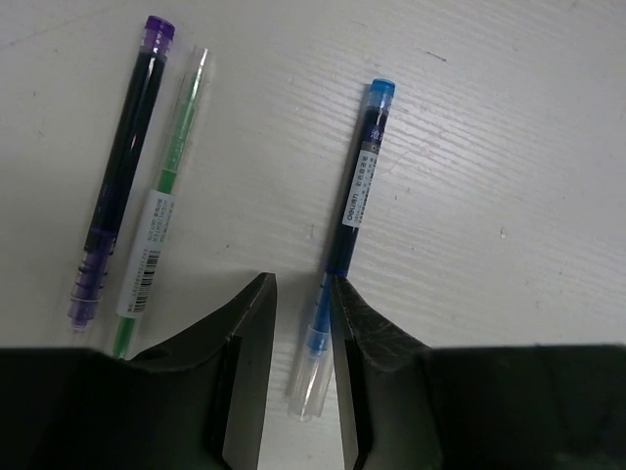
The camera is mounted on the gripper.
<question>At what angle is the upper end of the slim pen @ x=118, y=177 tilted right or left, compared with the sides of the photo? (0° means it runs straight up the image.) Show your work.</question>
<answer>Ends: upper x=162, y=19; lower x=76, y=332
Result: Right by 15°</answer>
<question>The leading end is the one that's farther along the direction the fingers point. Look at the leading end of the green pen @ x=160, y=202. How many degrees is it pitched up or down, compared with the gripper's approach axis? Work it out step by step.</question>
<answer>Ends: upper x=203, y=48; lower x=118, y=358
Axis, lower to upper (right, down, forward): (0.28, -0.96, -0.03)
Fingers: (0.00, -0.77, 0.64)
Result: Up by 42°</answer>
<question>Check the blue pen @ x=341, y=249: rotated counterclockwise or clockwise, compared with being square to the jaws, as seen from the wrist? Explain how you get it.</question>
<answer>Ends: upper x=385, y=80; lower x=296, y=419
Axis, lower to upper (right, down, forward): (0.24, -0.96, -0.11)
Fingers: (0.00, -0.77, 0.64)
Result: Clockwise</answer>
